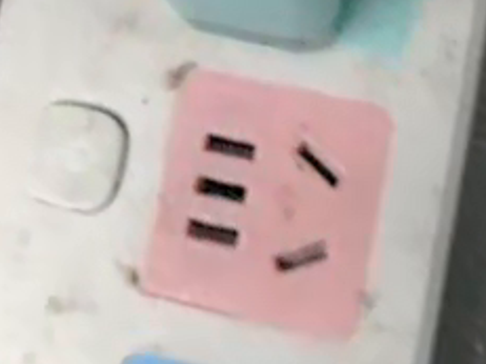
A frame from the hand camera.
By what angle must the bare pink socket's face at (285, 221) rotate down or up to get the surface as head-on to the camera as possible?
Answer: Turn it 4 deg down.
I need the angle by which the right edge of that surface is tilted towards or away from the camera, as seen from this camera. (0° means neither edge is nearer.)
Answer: 3 deg towards.
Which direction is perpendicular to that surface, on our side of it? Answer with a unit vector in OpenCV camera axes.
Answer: (-0.09, -0.09, -0.99)
